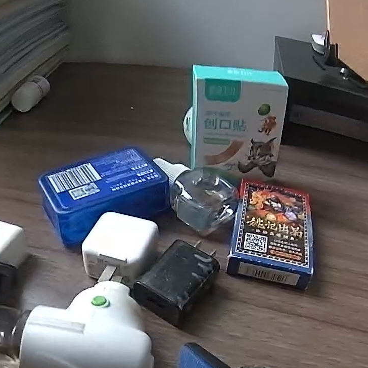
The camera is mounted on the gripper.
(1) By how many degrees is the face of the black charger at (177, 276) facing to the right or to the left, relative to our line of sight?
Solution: right by 7 degrees
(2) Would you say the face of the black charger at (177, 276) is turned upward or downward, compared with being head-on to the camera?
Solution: up
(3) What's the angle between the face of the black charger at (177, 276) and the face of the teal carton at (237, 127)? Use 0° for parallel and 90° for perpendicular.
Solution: 86 degrees
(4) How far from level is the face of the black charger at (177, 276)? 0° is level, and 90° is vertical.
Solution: 2 degrees
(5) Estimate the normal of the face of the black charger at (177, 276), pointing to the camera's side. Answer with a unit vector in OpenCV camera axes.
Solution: x=0.08, y=-0.80, z=-0.60
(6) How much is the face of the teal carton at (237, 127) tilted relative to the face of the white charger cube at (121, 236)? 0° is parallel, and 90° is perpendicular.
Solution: 88 degrees
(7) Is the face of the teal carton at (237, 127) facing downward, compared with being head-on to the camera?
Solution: yes
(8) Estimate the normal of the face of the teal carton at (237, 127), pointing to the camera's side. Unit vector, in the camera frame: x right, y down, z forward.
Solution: x=0.01, y=0.54, z=-0.84
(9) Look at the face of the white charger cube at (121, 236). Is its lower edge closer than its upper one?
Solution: yes
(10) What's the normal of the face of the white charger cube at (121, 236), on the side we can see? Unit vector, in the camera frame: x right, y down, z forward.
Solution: x=0.07, y=-0.82, z=-0.57
